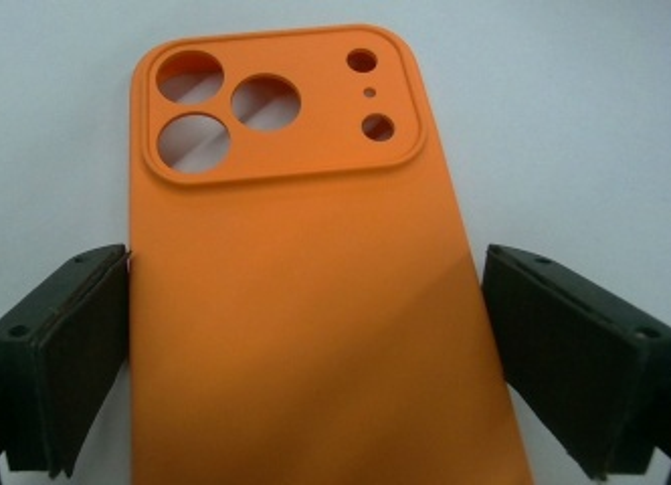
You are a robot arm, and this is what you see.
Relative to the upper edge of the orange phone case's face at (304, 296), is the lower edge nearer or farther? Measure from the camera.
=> nearer
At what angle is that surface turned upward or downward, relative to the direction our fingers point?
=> up by 35°
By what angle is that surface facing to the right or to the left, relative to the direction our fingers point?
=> 0°
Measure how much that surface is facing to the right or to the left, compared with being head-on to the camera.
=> right by 6°
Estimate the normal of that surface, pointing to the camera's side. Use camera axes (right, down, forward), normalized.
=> [0.16, -0.29, -0.94]
